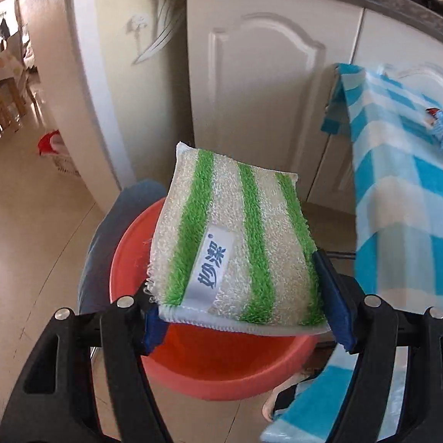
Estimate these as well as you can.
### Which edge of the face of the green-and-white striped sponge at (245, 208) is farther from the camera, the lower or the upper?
the upper edge

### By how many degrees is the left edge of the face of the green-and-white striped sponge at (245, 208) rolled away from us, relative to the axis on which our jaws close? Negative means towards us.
-19

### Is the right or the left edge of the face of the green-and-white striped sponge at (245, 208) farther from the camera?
the right edge

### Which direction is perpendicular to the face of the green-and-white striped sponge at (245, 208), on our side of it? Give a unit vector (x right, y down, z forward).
(0.27, -0.69, -0.67)

